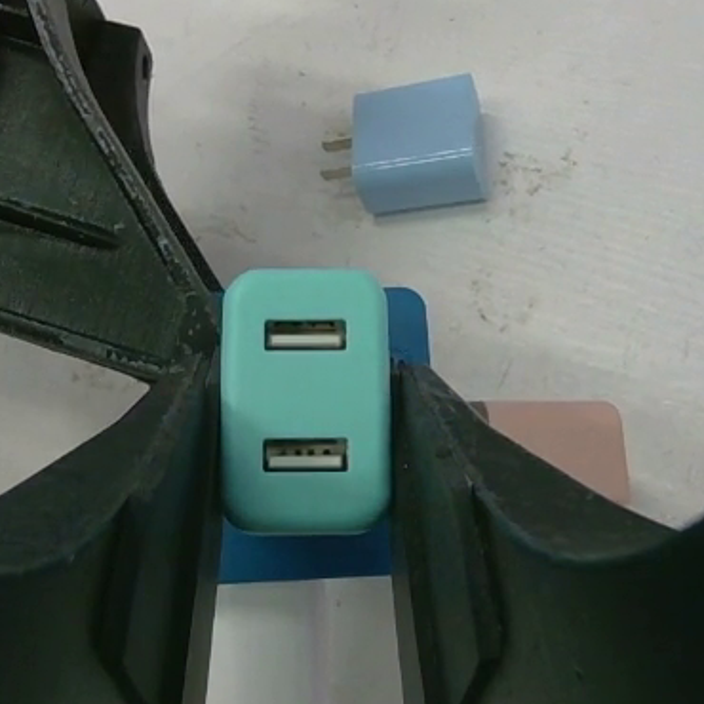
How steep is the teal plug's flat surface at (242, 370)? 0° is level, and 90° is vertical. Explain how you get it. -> Normal (right, down, forward): [0.08, -0.17, -0.98]
Up: [-0.29, -0.38, -0.88]
Result: 25°.
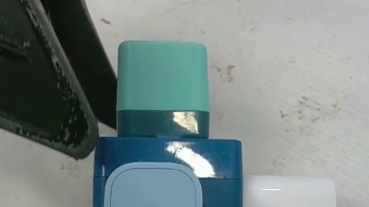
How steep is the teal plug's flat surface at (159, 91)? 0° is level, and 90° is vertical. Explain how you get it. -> Normal (right, down, forward): [0.15, -0.25, -0.96]
Up: [-0.20, -0.54, -0.82]
Result: 28°.
